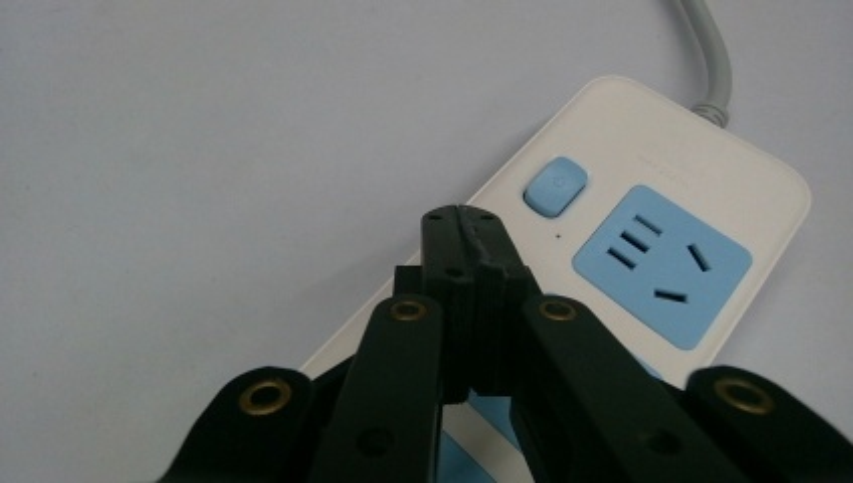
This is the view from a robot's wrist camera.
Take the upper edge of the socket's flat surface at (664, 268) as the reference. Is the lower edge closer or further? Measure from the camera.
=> Closer.
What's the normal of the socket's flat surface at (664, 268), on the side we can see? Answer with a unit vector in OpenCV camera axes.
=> (-0.05, -0.41, -0.91)
